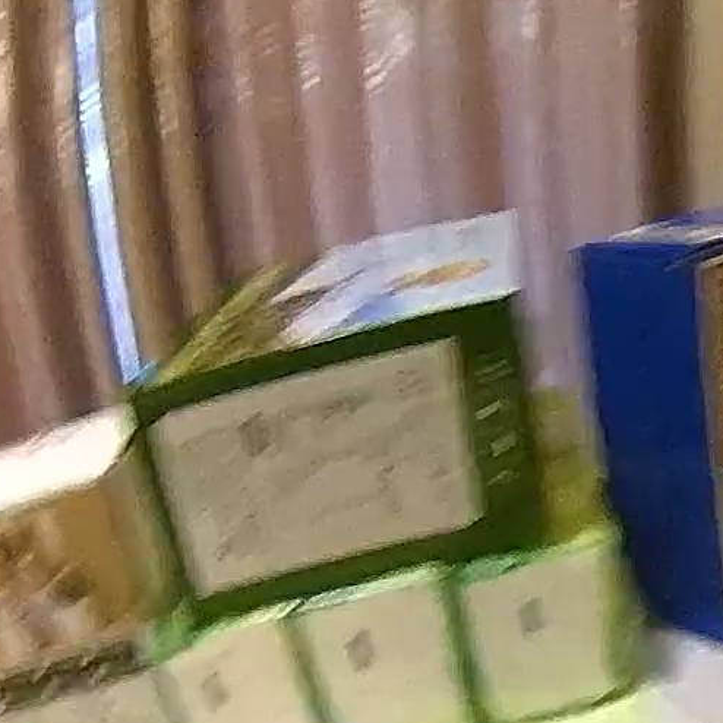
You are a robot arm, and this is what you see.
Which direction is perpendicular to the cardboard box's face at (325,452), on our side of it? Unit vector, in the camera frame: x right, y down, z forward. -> x=-0.10, y=0.25, z=-0.96
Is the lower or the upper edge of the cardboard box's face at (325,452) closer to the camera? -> upper
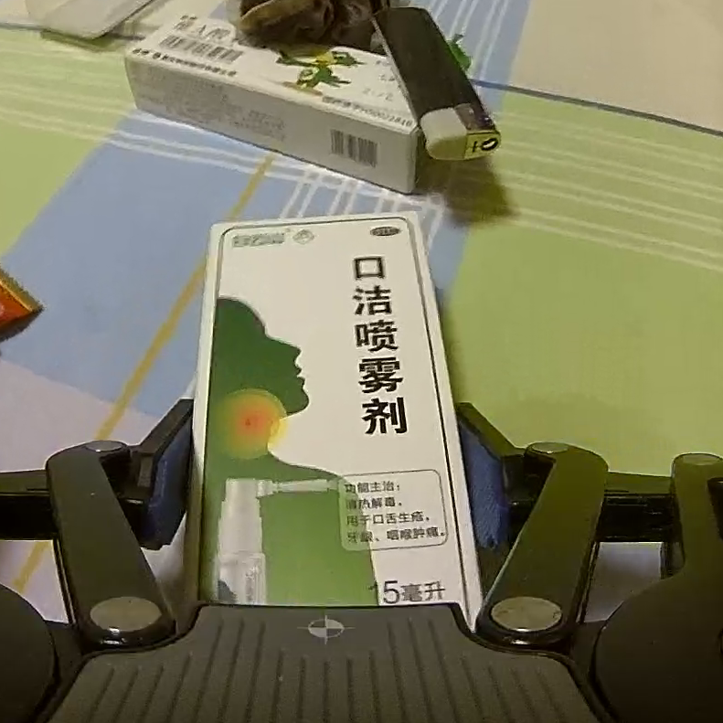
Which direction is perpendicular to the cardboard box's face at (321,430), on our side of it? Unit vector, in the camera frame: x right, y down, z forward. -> x=-0.01, y=-0.56, z=-0.83
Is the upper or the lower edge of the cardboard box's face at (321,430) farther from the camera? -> upper
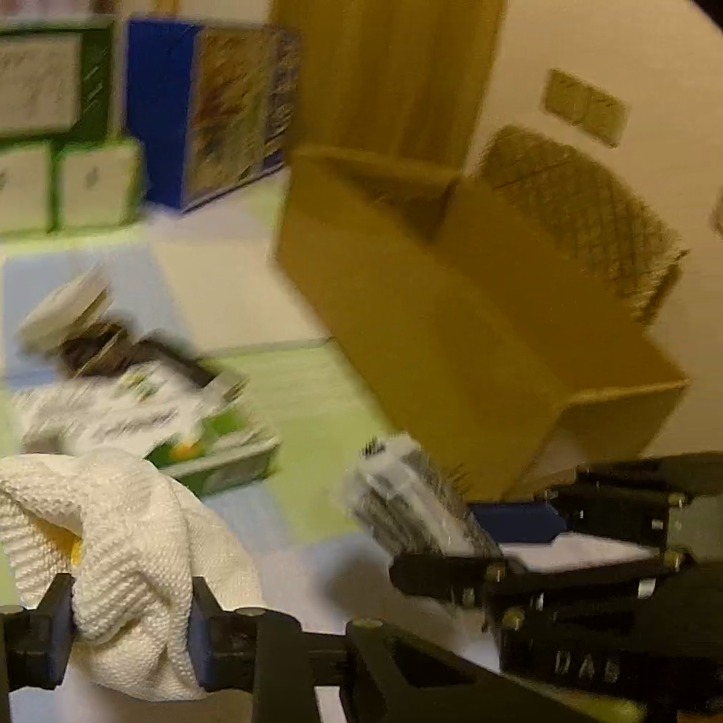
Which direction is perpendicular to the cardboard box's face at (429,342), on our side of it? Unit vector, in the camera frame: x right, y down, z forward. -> x=-0.82, y=0.10, z=-0.56
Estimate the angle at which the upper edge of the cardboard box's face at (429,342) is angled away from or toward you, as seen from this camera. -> toward by 6°
